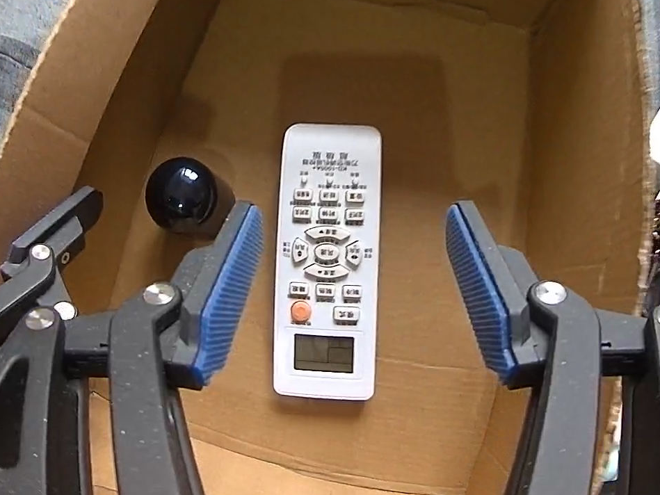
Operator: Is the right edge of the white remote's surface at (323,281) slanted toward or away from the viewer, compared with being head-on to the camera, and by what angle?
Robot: 5° toward the viewer.
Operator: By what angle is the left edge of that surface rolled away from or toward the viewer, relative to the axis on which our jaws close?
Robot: 1° away from the viewer.
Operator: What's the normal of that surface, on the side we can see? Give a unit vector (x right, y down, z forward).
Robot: x=-0.07, y=0.03, z=-1.00
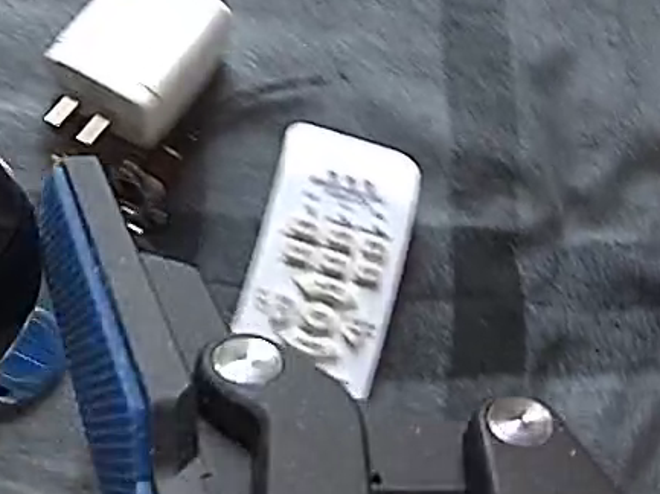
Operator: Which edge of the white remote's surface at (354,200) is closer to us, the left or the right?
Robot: The left edge.
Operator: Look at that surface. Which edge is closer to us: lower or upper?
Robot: The lower edge.
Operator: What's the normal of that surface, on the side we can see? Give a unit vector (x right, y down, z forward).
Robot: x=0.30, y=-0.23, z=-0.93
